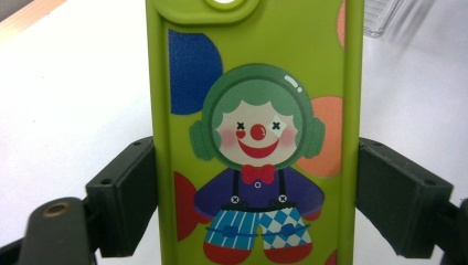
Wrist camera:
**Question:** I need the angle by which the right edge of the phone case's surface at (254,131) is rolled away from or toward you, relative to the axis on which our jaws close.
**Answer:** Away by 1°.

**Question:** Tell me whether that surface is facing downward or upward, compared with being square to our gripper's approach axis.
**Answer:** Up.

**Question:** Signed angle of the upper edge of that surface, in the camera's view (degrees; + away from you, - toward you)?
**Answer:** -7

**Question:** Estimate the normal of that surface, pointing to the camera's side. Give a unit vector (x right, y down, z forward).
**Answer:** x=0.01, y=0.12, z=-0.99

